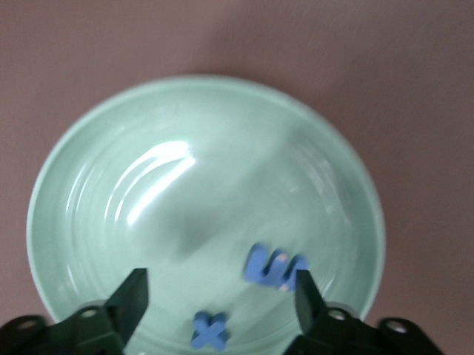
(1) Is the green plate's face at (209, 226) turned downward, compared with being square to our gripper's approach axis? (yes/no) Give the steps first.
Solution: Normal (right, down, forward): x=-0.04, y=0.26, z=-0.97
Fingers: x=0.01, y=-0.08, z=1.00
Result: yes
